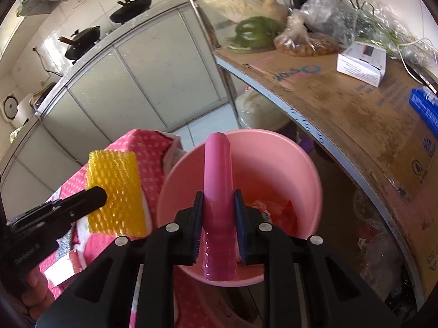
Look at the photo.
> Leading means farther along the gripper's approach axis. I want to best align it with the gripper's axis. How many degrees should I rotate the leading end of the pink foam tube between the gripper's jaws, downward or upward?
turn it downward by 45°
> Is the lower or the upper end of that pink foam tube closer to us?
the lower end
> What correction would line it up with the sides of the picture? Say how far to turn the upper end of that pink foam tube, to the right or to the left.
turn it to the left by 1°
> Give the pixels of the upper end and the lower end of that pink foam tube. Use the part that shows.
<219, 132> and <218, 280>
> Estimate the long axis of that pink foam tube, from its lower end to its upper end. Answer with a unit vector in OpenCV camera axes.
(0.01, -0.90, 0.43)
